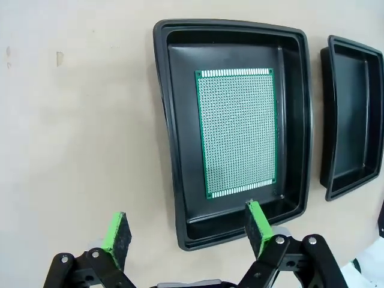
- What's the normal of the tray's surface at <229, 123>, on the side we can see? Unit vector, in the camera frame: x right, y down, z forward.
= [0.25, 0.19, -0.95]
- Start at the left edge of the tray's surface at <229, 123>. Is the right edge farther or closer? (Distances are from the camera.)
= farther
